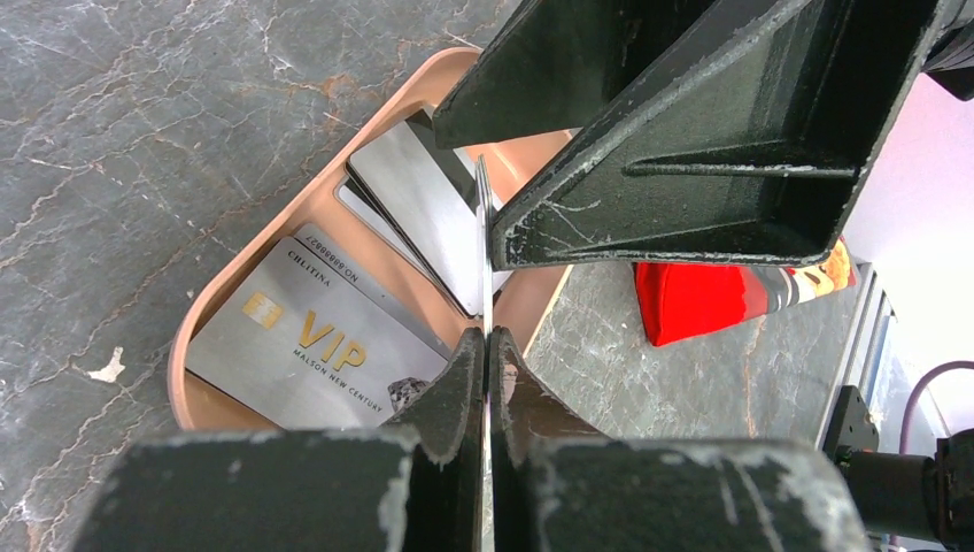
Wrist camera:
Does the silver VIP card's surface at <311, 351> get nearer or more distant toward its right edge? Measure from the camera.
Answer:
More distant.
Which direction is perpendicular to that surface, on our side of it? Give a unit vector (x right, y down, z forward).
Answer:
x=0.58, y=-0.19, z=-0.80
